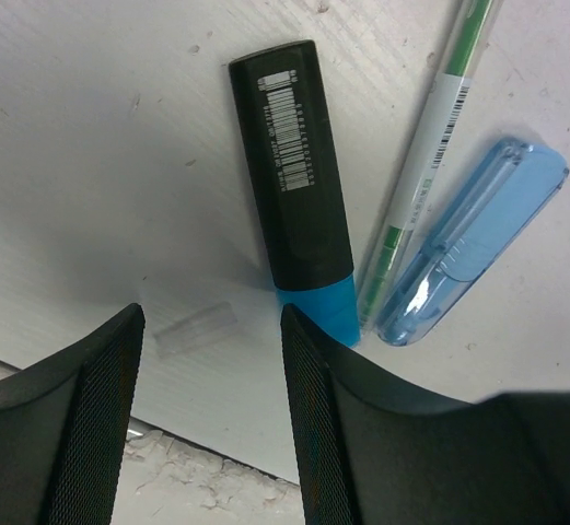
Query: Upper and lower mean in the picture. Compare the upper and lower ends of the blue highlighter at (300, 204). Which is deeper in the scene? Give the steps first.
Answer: Ends: lower (332, 349); upper (266, 50)
Axis, upper to lower (right, down, forward): (0.22, 0.85, 0.47)
Result: lower
